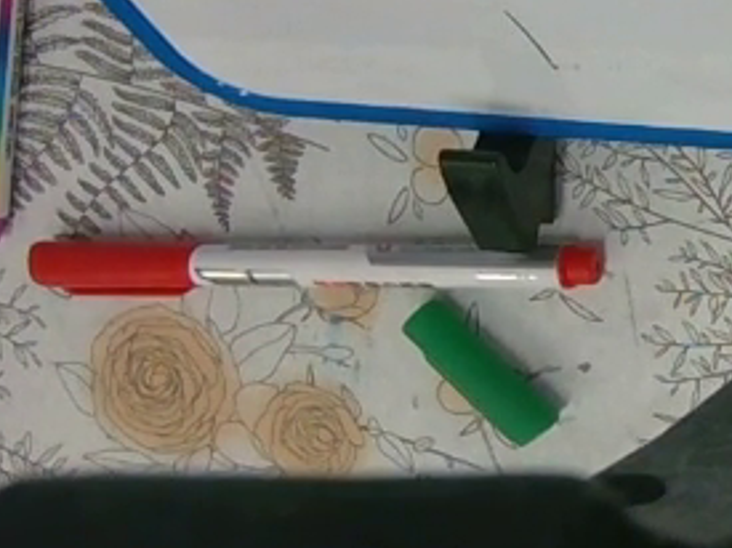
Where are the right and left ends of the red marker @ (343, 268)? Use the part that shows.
(603, 269) and (29, 266)
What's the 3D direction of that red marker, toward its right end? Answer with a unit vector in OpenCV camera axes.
[0.85, 0.03, -0.53]
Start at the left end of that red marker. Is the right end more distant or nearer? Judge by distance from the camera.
Nearer.
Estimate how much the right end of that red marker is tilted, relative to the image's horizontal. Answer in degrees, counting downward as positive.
0
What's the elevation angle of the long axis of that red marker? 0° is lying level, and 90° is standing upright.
0°.
